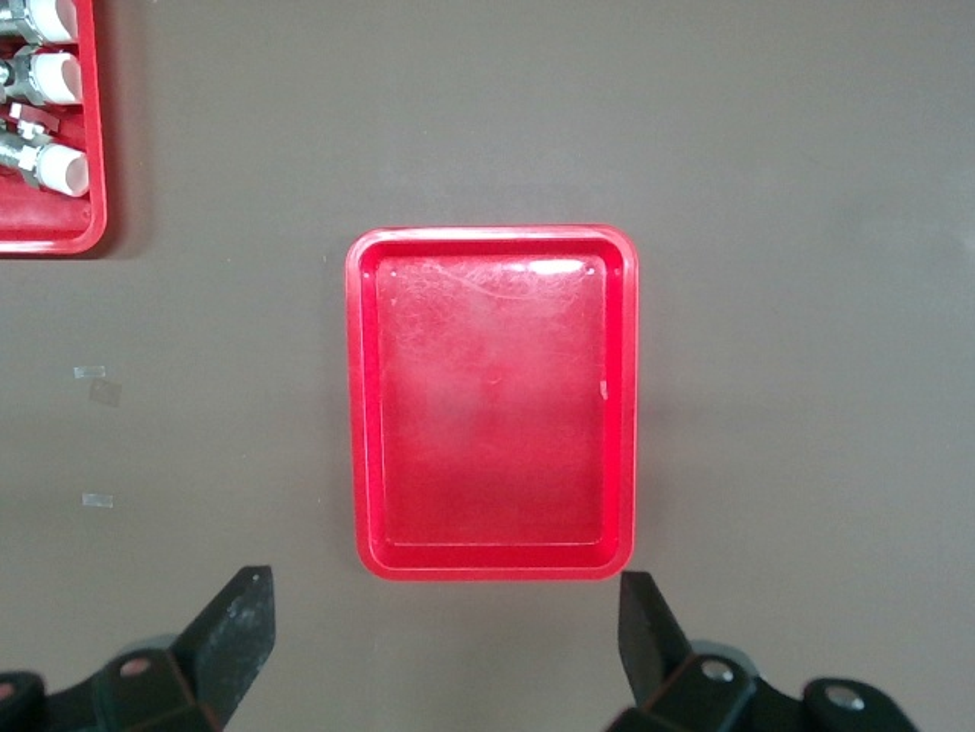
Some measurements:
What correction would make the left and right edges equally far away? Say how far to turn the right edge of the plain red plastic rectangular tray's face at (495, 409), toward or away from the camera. Turn it 1 degree away from the camera.
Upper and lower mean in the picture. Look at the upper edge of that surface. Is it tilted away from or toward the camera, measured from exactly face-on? Toward.
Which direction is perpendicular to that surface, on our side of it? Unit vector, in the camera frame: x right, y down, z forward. [-0.03, 0.11, -0.99]
